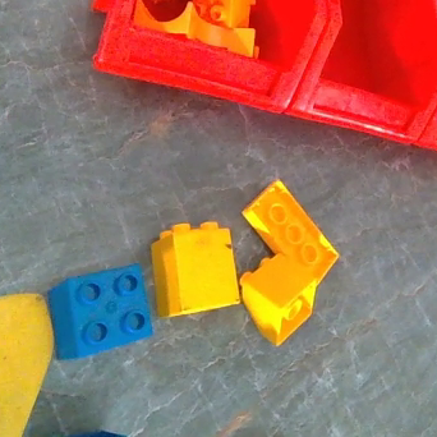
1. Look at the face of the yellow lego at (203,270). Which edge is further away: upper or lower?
Upper
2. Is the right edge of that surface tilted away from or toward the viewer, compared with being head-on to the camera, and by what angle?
Away by 24°
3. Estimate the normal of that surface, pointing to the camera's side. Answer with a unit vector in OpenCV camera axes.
(0.43, -0.24, -0.87)
